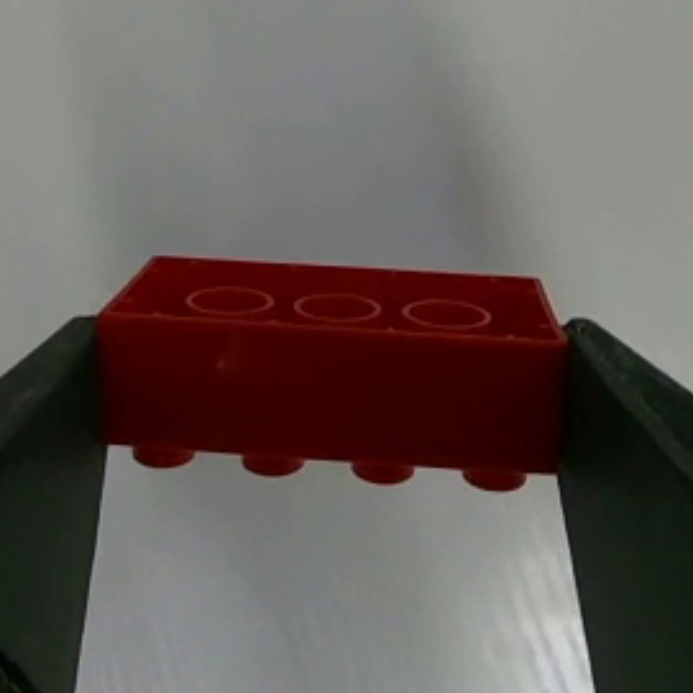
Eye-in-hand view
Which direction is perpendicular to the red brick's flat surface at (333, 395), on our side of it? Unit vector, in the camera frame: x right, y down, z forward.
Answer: x=-0.06, y=0.34, z=-0.94
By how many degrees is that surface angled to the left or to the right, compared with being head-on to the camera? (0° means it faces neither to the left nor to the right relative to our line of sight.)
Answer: Left by 5°
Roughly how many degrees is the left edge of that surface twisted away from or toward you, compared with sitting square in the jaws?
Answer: Away by 4°
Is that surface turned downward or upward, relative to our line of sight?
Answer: Down
